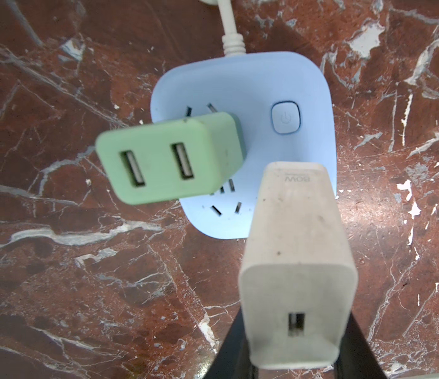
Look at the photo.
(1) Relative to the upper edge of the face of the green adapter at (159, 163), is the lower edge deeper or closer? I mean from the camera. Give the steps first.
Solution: Normal (right, down, forward): [-0.30, 0.37, -0.88]
Result: Deeper
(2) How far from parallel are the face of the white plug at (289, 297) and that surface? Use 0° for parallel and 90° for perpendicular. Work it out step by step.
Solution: Normal (right, down, forward): [-0.30, 0.44, -0.84]
Other normal: [-0.30, 0.37, -0.88]
Result: 5°
